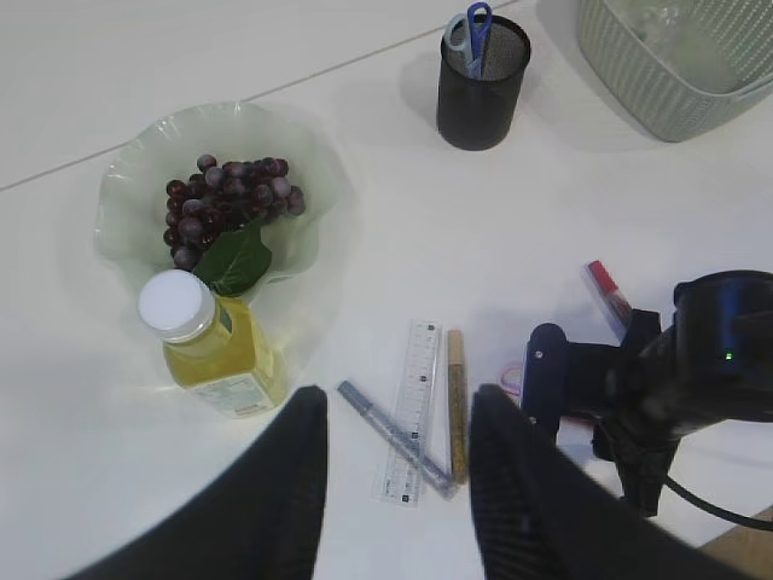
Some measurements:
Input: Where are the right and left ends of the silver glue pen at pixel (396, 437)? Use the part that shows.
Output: (453, 493) and (341, 384)
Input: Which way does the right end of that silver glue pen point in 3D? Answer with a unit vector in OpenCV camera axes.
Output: x=0.73, y=0.63, z=-0.27
